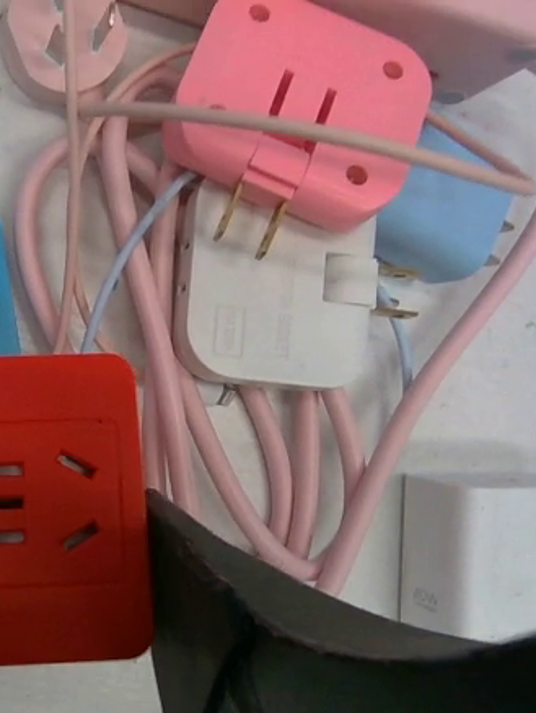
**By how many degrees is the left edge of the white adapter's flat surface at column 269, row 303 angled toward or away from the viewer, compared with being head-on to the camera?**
26° toward.

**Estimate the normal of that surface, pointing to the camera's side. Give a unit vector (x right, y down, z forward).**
(0.44, -0.07, -0.90)

